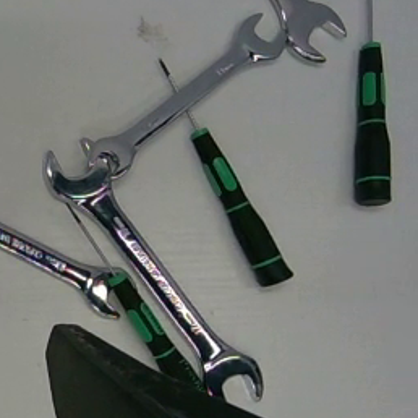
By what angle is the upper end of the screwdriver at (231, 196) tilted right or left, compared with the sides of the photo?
28 deg left
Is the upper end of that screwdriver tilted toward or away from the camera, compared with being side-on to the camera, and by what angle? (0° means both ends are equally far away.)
2 deg away
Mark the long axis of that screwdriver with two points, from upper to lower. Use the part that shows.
(187, 111) and (277, 283)
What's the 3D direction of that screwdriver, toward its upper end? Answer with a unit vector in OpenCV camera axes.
x=-0.44, y=-0.90, z=0.03
